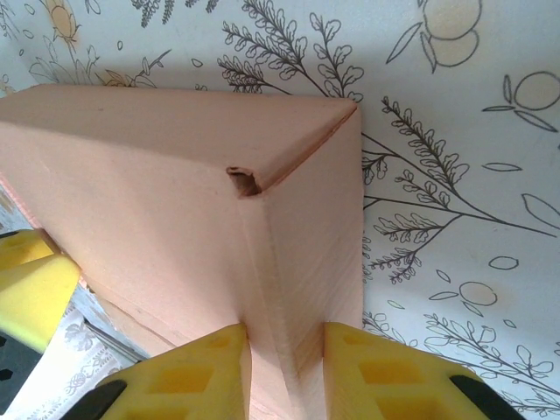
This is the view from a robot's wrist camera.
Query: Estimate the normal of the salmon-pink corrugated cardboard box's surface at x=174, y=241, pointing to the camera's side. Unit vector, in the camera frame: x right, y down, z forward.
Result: x=-0.57, y=0.54, z=-0.62
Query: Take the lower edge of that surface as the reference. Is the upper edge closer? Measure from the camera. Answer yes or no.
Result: Yes.
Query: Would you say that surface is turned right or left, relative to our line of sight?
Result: Left.
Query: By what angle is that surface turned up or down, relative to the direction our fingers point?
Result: 16 degrees down.
